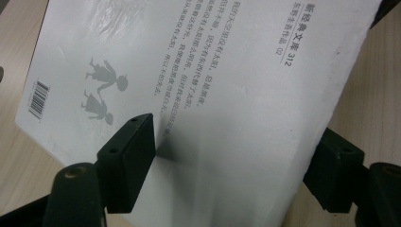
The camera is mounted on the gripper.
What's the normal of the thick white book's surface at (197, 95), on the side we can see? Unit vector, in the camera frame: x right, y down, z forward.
x=-0.42, y=-0.08, z=-0.90

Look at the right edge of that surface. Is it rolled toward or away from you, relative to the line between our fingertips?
toward

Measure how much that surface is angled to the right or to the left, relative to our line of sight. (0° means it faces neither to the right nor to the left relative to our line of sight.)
left by 26 degrees

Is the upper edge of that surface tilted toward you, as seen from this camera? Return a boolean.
false

